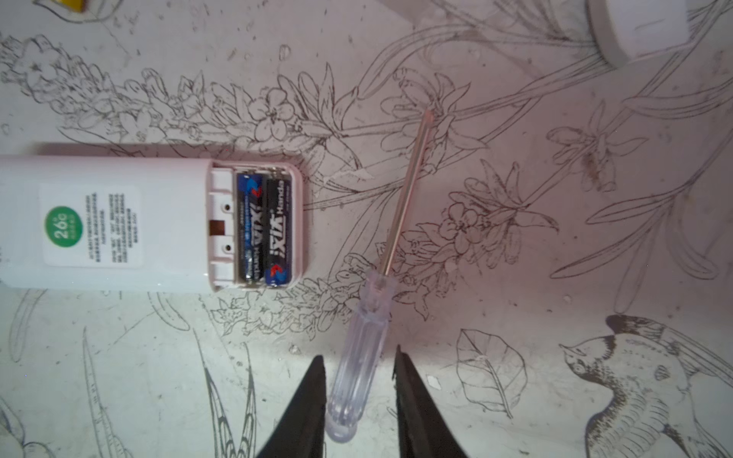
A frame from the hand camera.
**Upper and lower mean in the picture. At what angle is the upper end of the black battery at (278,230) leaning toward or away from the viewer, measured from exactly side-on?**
3 degrees toward

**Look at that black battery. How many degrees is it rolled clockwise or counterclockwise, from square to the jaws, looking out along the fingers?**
1 degree CW

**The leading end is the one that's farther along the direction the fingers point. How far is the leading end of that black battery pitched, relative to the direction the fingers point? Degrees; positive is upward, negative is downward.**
65

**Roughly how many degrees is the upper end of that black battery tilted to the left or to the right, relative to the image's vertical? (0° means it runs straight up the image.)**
0 degrees

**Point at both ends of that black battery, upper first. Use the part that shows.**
(278,175) and (278,286)

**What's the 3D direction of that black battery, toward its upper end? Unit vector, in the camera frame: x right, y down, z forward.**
(0.01, -1.00, -0.05)

